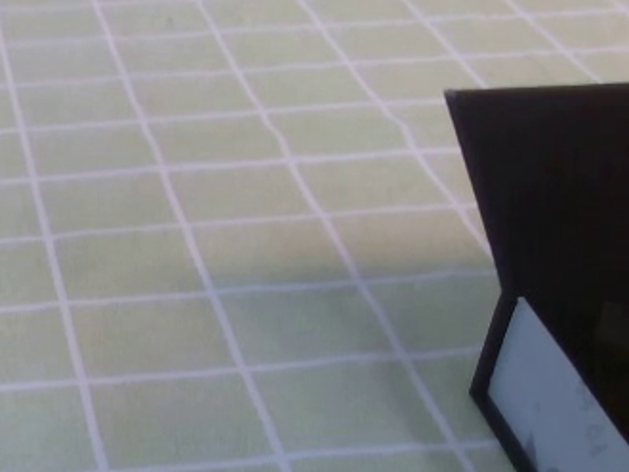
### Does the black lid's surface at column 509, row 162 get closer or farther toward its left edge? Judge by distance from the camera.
Closer.

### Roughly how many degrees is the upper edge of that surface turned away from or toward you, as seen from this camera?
3° away.

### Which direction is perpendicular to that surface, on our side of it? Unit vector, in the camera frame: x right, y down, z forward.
(0.14, 0.00, -0.99)

